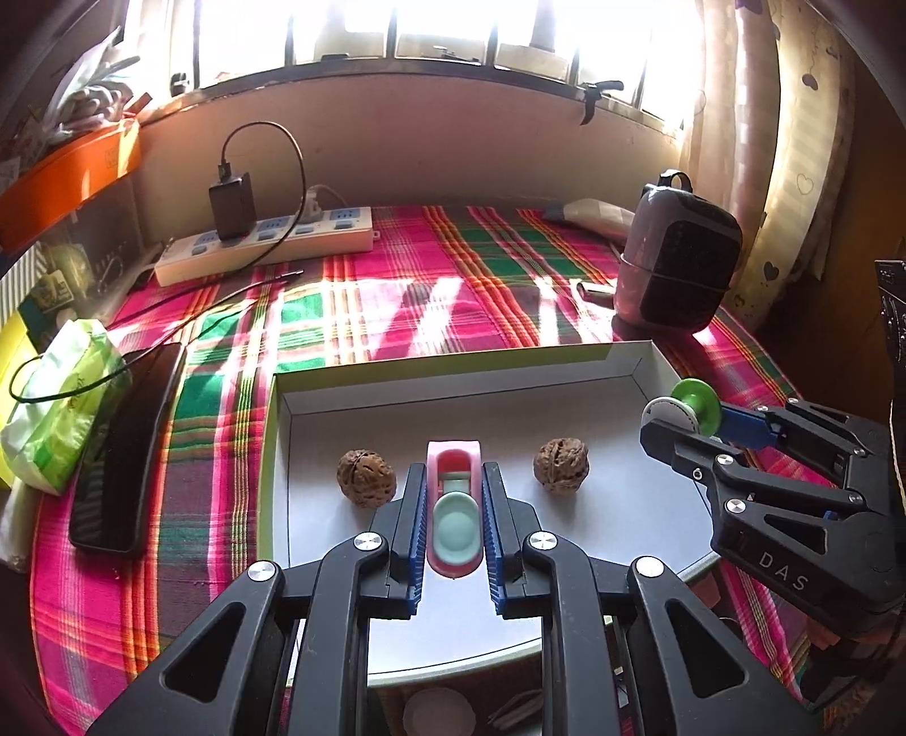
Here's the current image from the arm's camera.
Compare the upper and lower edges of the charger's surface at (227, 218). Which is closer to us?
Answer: The upper edge
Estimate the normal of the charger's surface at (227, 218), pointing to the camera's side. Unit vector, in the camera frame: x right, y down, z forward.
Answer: (0.28, 0.72, -0.63)
